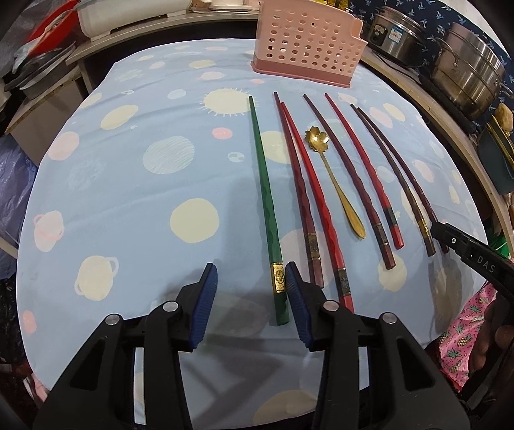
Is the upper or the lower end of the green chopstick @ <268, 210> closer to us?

lower

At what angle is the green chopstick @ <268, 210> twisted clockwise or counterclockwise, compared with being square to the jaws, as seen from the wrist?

counterclockwise by 6 deg

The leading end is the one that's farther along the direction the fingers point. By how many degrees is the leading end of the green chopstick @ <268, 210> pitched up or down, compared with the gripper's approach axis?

up by 47 deg

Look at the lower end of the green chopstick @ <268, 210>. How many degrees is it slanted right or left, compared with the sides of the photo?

right by 8 deg

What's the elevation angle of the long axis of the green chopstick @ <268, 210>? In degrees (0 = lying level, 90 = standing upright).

1 deg

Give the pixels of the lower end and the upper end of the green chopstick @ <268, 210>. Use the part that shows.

<283, 324> and <250, 96>

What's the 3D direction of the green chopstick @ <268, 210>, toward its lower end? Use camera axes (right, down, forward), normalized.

[0.10, 0.88, -0.46]

